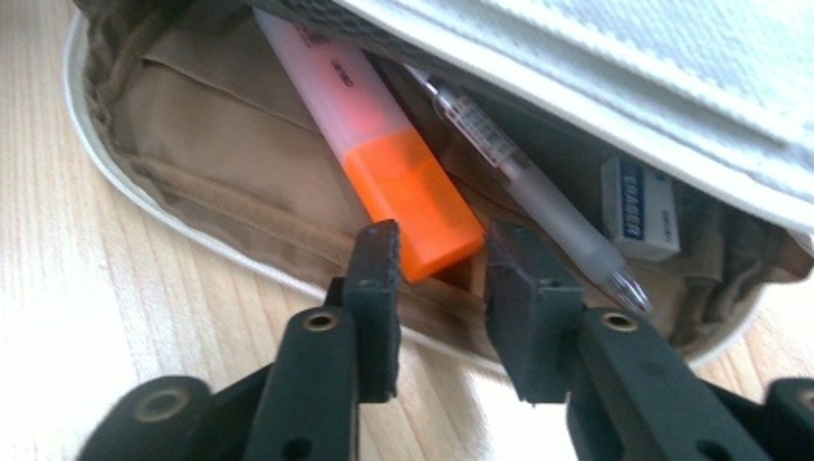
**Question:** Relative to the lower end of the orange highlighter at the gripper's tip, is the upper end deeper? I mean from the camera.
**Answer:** yes

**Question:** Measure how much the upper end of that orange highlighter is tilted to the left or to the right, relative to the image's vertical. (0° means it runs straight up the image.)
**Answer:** to the left by 35 deg

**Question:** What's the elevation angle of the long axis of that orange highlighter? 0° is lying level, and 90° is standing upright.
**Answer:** 1 deg

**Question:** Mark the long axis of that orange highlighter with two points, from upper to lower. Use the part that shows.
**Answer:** (273, 0) and (461, 263)

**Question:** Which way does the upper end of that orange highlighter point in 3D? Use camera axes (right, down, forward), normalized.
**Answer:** [-0.54, -0.79, 0.28]

